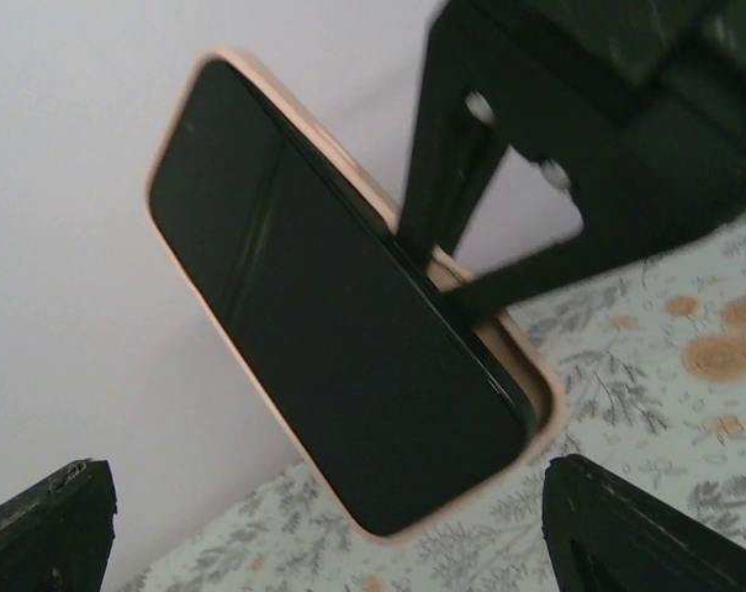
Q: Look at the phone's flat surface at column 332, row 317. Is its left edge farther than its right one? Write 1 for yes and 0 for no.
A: 1
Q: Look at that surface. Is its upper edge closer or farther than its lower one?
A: Closer
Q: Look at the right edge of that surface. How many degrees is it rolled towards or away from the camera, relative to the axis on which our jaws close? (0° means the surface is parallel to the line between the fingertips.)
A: Towards the camera by 39°
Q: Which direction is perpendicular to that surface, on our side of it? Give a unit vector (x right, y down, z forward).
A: x=-0.56, y=0.19, z=-0.80
